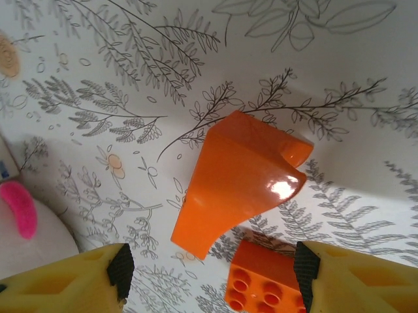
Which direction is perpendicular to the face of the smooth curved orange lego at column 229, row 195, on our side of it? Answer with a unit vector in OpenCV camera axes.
[-0.41, 0.37, -0.84]
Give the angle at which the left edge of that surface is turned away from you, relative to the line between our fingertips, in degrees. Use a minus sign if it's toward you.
24
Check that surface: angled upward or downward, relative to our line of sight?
down
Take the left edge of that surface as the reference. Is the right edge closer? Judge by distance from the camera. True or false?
true
